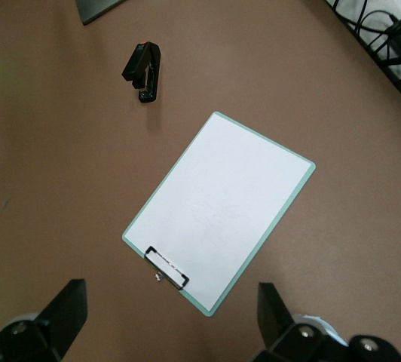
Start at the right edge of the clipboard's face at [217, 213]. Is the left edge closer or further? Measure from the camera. Further.
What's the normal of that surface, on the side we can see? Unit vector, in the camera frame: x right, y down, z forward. [-0.28, -0.32, -0.91]
